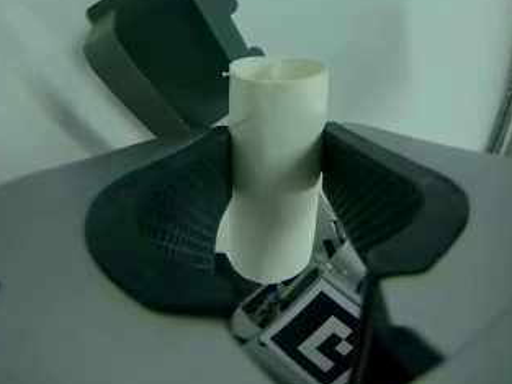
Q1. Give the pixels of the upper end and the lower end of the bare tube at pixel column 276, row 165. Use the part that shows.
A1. column 282, row 58 and column 266, row 285

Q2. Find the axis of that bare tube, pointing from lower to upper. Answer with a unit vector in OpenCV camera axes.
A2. [0.03, -0.72, -0.69]

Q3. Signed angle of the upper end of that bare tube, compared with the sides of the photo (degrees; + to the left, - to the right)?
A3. -4

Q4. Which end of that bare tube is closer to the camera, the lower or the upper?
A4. upper

